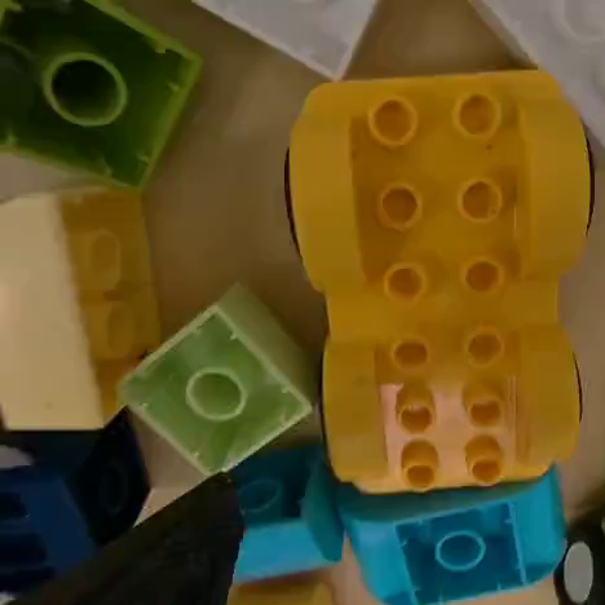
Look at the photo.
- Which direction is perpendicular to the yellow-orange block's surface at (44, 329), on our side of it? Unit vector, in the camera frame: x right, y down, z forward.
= (-0.16, 0.28, -0.95)
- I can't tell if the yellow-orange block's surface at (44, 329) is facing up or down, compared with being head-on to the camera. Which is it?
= down
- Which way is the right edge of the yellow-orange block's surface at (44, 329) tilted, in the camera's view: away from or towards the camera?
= towards the camera
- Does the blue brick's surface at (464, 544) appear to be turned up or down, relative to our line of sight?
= down
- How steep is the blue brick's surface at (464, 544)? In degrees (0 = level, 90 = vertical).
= 1 degree
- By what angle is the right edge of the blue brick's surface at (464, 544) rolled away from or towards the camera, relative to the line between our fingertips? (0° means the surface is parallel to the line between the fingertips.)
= 3 degrees away from the camera
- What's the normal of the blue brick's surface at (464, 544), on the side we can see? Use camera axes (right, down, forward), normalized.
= (-0.18, 0.31, -0.93)
